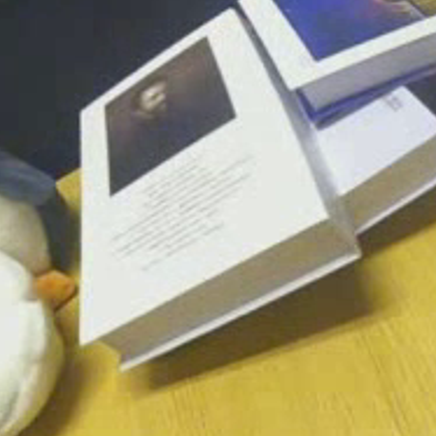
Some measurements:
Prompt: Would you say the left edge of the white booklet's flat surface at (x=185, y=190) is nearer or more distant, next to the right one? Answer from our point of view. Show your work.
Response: Normal (right, down, forward): x=-0.59, y=-0.57, z=-0.57
Result: more distant

